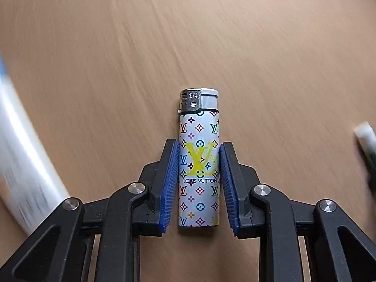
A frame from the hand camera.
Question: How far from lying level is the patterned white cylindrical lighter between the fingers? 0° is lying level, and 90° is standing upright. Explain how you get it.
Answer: Ends: lower (199, 227); upper (199, 88)
Axis, upper to lower (right, down, forward): (-0.02, 0.99, -0.17)
Up: (0.10, -0.15, -0.98)
Result: 1°.

